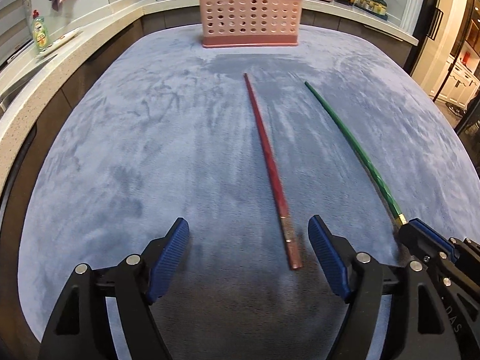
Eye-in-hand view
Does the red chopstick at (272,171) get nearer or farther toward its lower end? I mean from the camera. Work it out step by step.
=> Ends: lower (296,269); upper (244,73)
Axis, upper to lower (right, down, forward): (0.12, 0.84, -0.53)
Result: nearer
